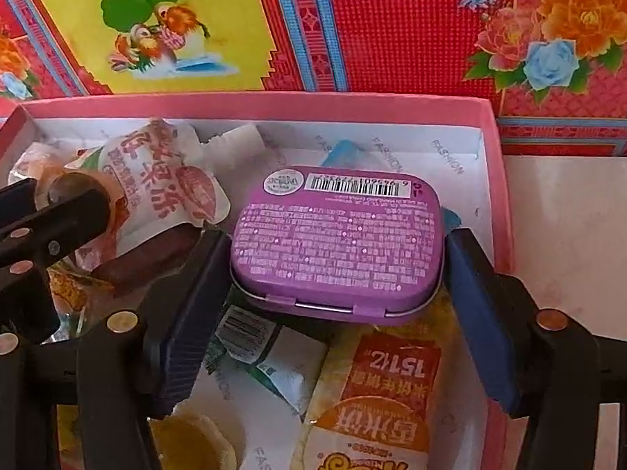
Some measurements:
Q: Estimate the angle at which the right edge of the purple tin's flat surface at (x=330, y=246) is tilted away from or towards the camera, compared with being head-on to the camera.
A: Towards by 4 deg
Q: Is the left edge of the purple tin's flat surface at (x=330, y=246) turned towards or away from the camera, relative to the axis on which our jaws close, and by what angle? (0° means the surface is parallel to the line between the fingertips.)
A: Away by 3 deg
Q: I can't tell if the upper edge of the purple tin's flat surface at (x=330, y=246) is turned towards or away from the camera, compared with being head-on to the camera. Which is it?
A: Away
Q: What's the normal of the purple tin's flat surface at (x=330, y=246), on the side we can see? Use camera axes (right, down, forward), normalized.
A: (-0.10, -0.45, -0.89)
